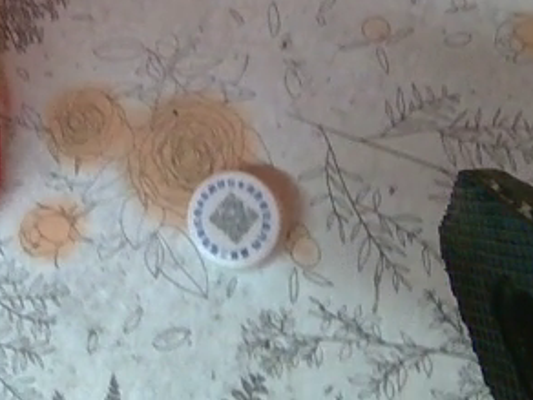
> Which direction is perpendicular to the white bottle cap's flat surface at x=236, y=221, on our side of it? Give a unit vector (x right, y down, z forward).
[-0.12, -0.16, -0.98]
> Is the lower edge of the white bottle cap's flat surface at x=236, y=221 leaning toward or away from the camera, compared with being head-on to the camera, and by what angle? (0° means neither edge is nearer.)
toward the camera by 8°
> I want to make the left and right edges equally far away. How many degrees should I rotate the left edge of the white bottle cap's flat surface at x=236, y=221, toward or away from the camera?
turn it toward the camera by 9°
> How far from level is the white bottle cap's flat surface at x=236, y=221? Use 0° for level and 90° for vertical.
0°
